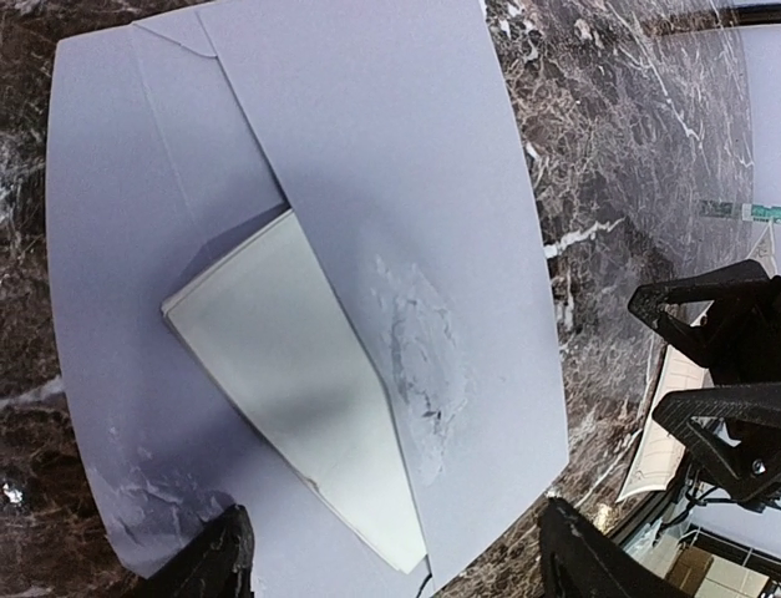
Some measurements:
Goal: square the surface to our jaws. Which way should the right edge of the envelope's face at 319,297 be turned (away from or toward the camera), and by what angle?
turn it 34 deg toward the camera
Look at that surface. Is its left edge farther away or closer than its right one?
closer
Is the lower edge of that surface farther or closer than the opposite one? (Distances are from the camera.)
farther
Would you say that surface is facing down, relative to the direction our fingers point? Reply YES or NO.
NO
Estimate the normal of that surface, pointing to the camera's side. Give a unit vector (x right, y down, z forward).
(0.55, 0.16, -0.82)
